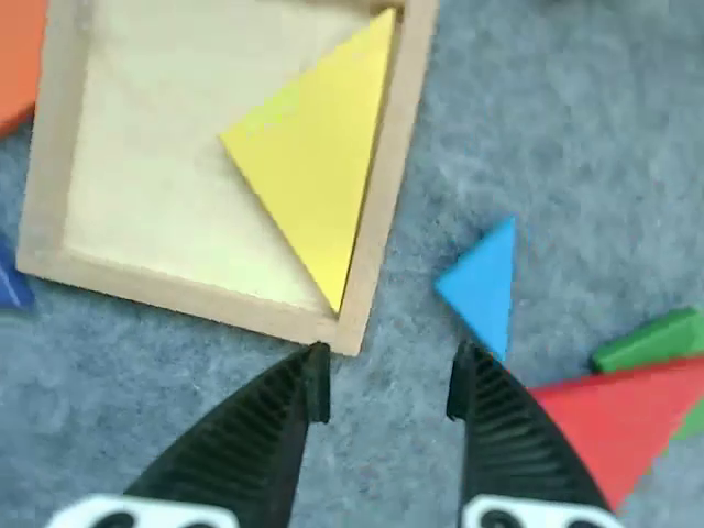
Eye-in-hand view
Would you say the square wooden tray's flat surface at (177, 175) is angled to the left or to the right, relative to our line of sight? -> To the left
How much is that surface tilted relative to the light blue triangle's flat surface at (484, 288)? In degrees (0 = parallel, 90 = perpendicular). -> 2 deg
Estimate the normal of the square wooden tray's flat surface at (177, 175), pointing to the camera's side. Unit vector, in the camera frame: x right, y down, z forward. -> [-0.09, 0.12, -0.99]
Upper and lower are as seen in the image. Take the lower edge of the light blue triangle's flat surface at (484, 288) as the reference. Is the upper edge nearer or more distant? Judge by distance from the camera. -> Nearer
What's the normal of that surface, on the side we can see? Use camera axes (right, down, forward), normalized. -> [-0.06, 0.09, -0.99]
